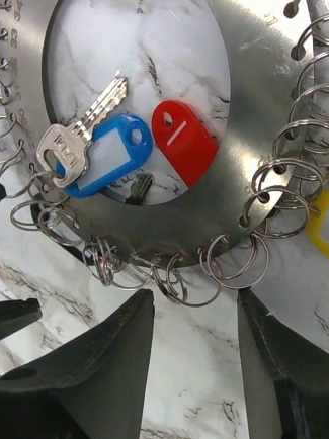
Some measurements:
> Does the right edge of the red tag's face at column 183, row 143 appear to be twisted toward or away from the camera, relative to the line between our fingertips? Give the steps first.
Normal (right, down, forward): x=-0.59, y=0.31, z=-0.75
Line between the fingertips: x=0.99, y=-0.01, z=-0.11
Result: Toward.
